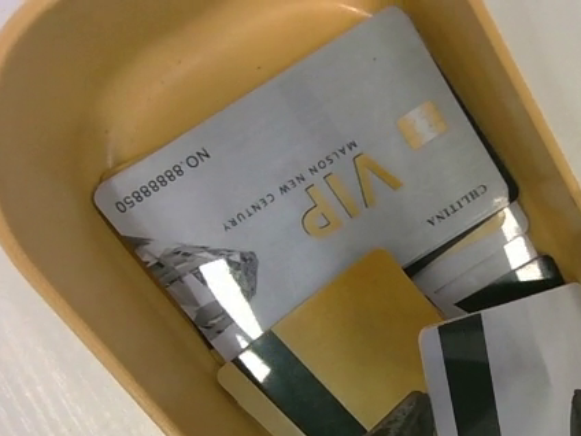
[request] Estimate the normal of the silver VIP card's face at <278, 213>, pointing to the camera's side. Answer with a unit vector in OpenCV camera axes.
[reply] (-0.01, -0.02, -1.00)
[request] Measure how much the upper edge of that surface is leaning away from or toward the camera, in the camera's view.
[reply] 1° away
